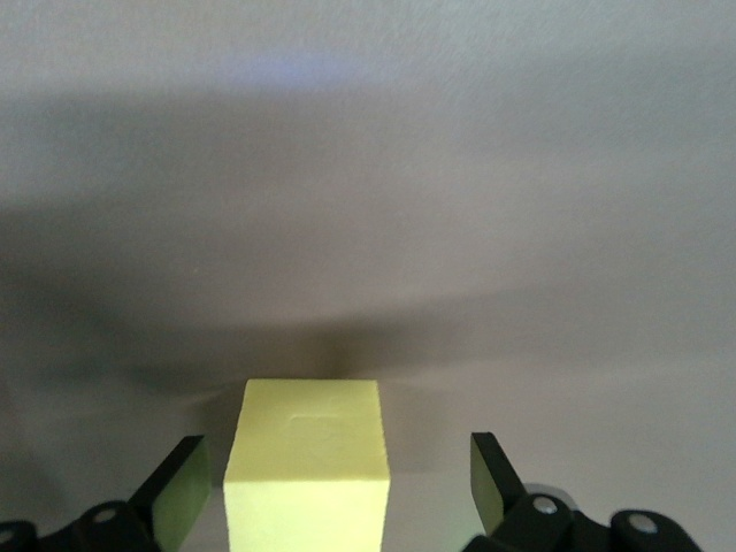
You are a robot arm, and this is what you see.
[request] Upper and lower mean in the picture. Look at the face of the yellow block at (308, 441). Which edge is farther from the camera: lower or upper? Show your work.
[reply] Normal (right, down, forward): (0.04, -0.89, -0.45)
Result: Upper.
